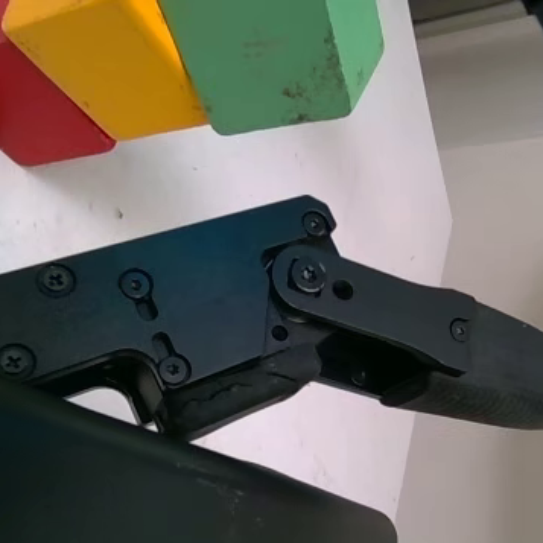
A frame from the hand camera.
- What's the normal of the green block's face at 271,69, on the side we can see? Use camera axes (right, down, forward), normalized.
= [-0.15, 0.76, -0.63]
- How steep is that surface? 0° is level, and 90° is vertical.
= 83°
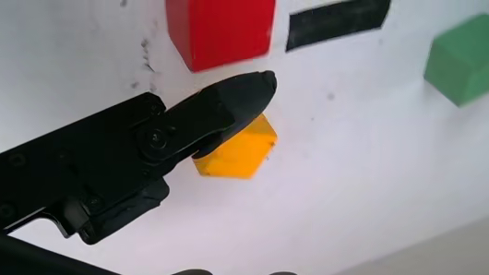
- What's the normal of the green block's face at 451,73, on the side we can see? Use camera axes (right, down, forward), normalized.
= [-0.87, 0.47, -0.12]
